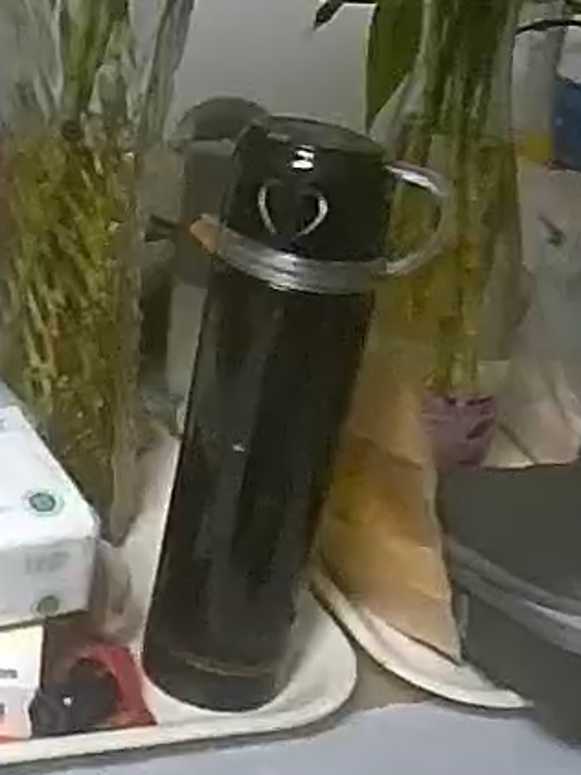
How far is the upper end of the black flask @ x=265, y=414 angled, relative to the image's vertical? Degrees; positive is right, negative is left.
11

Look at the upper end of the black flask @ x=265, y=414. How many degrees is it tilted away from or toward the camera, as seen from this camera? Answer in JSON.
{"direction": "toward", "degrees": 23}

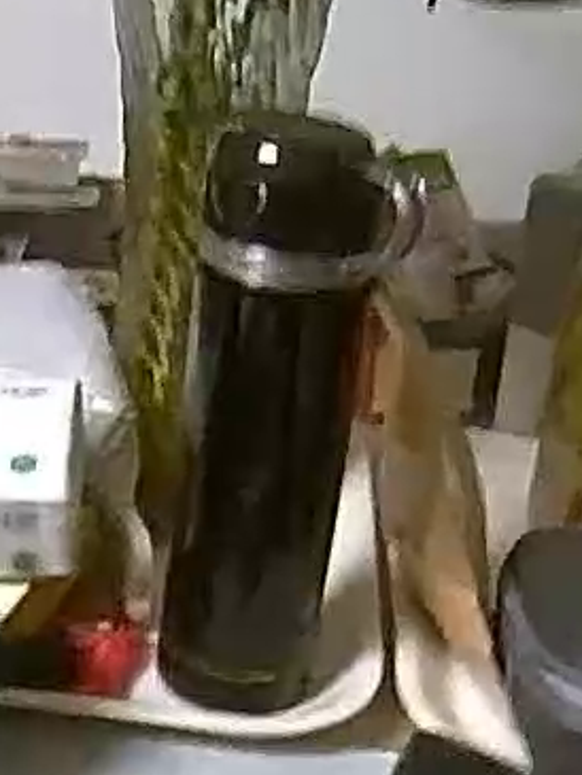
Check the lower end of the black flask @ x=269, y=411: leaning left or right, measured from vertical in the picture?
left

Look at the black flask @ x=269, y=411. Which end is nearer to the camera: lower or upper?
the upper end

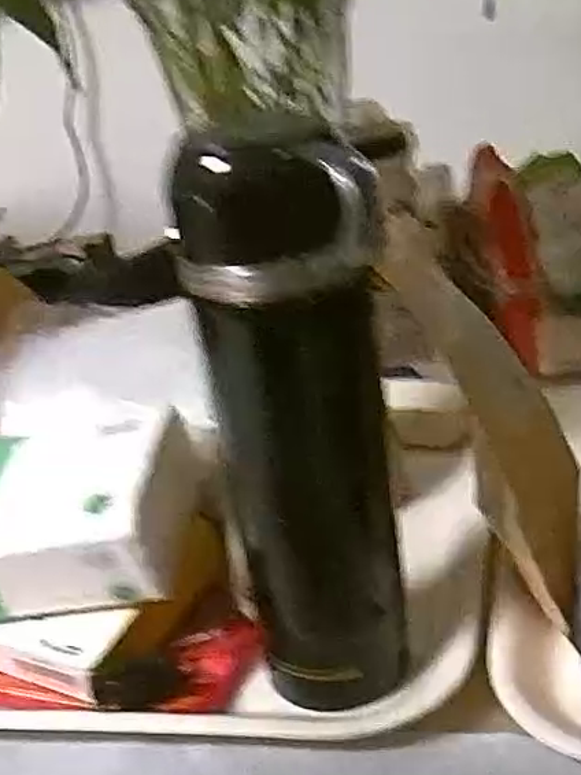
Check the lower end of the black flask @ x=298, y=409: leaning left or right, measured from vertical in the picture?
right

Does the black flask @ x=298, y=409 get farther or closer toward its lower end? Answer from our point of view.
farther

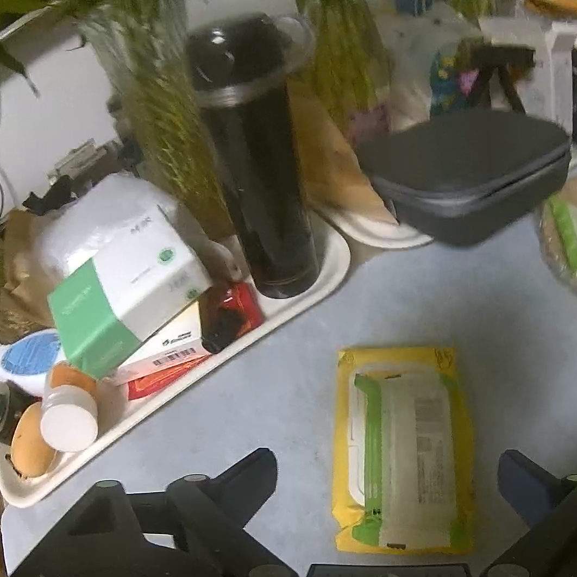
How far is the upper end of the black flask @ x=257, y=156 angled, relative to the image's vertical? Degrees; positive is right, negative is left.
-11

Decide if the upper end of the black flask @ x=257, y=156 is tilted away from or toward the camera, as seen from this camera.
toward

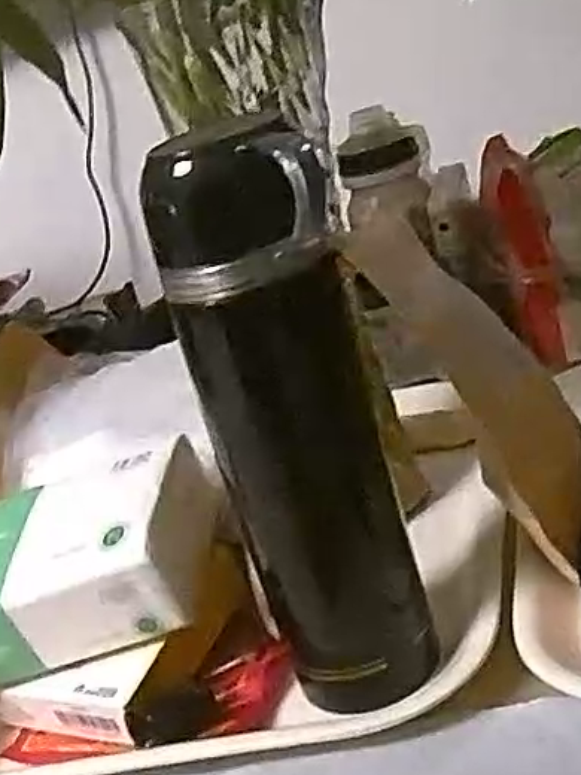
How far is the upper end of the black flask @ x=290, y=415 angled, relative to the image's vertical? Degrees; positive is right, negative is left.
-15

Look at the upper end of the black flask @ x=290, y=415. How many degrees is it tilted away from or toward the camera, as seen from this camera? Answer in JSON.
{"direction": "toward", "degrees": 26}

